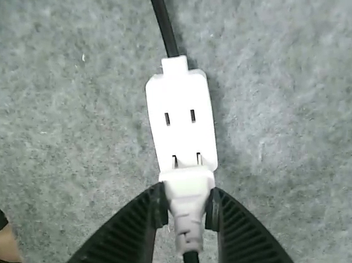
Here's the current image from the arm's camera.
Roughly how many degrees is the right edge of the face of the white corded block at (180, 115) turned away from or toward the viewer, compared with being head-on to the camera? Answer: 3° toward the viewer
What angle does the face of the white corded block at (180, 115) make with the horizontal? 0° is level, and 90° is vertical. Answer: 15°
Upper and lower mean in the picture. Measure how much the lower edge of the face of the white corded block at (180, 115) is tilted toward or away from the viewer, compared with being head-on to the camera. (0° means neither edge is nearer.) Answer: 4° away from the viewer
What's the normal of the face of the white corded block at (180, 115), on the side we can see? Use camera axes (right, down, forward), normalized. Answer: (-0.08, 0.12, -0.99)
